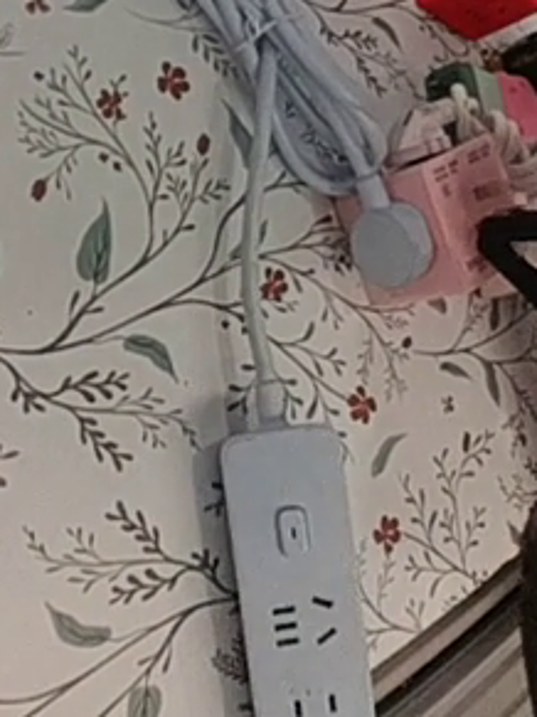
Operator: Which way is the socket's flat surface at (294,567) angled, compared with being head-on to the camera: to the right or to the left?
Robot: Right
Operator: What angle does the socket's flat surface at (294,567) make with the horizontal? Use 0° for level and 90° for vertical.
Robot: 27°
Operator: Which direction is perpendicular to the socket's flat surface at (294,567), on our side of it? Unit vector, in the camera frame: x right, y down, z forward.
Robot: (0.29, -0.10, -0.95)
